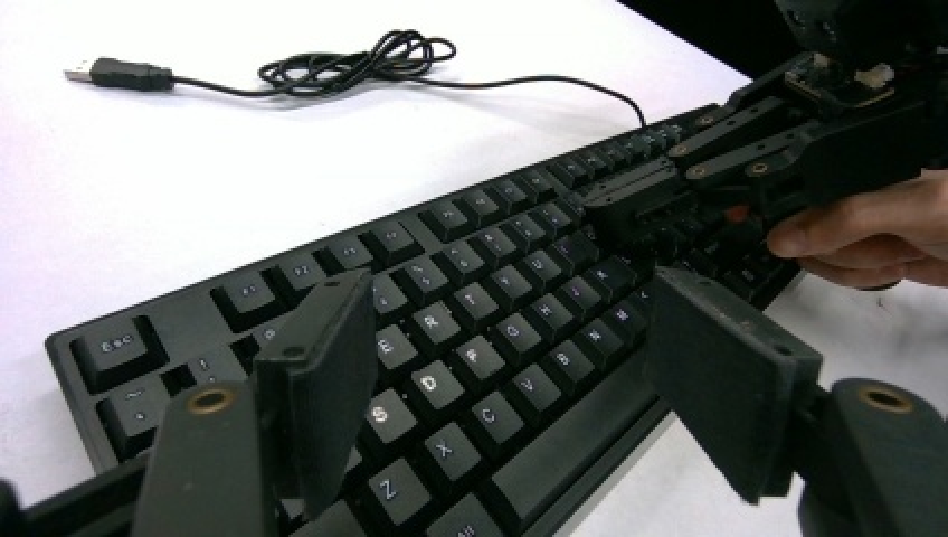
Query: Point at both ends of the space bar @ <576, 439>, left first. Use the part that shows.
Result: <497, 515> and <652, 365>
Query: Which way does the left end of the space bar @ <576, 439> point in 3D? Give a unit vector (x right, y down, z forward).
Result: x=-0.72, y=0.37, z=-0.59
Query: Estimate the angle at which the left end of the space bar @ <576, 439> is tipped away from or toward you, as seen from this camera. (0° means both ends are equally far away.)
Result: toward me by 36 degrees
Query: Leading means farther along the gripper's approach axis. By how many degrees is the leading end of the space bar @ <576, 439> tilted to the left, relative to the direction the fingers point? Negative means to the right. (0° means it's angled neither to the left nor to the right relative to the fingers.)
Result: -47
